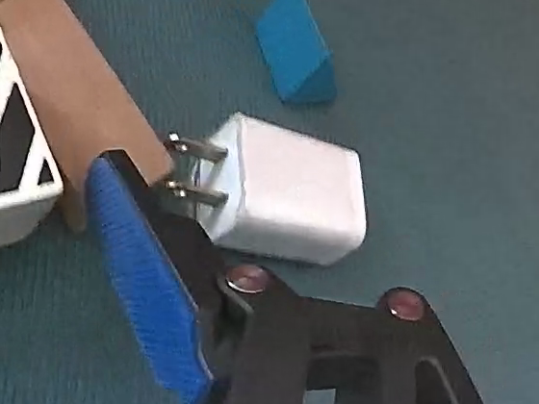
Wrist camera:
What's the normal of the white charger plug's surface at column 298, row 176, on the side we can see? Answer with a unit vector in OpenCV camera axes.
[0.59, -0.31, -0.74]
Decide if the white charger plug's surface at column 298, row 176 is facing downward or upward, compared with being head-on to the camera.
Up.
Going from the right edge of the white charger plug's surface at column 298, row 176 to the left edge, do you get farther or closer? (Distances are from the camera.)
Closer.
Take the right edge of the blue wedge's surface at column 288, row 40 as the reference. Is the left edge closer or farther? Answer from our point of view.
Farther.
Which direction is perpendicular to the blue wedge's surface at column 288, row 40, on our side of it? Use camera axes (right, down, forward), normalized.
[-0.76, 0.06, -0.64]
